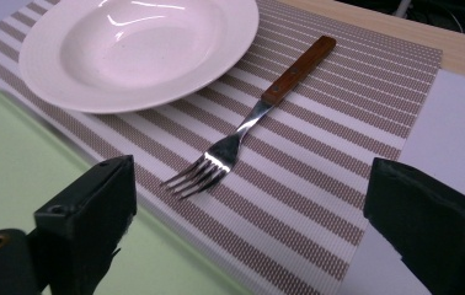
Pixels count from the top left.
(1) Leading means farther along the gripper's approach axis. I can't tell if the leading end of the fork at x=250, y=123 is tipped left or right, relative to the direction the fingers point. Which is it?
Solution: Right.
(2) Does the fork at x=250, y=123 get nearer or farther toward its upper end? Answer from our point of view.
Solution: Farther.
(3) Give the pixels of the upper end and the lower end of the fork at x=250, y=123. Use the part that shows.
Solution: x=329, y=36 and x=178, y=202
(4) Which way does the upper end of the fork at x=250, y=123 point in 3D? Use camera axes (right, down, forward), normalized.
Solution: [0.63, -0.71, 0.32]
